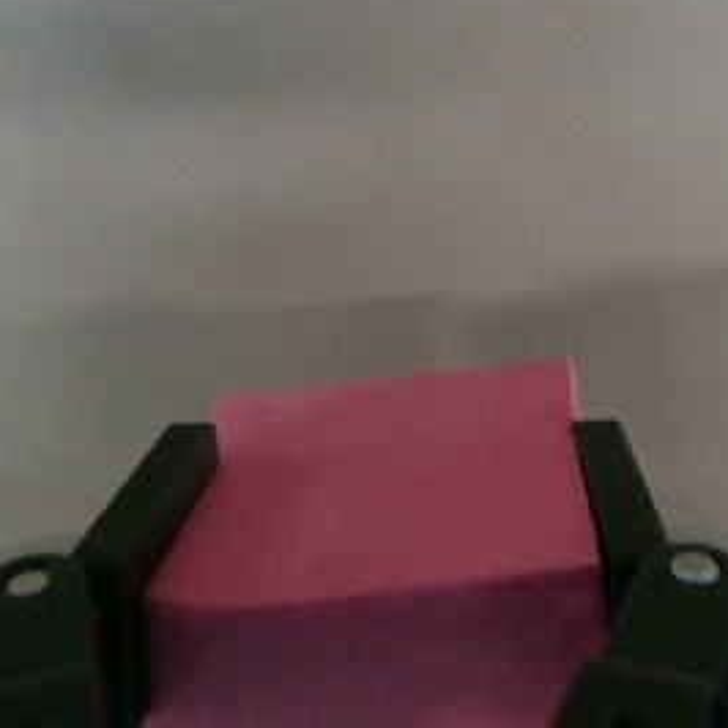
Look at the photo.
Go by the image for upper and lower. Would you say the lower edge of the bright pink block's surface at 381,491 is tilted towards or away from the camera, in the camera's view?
Towards.
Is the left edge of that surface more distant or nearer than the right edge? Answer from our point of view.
More distant.
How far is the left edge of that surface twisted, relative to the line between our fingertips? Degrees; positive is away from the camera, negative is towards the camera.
5
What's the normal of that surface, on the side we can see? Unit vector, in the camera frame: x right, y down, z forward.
x=-0.14, y=-0.89, z=-0.44
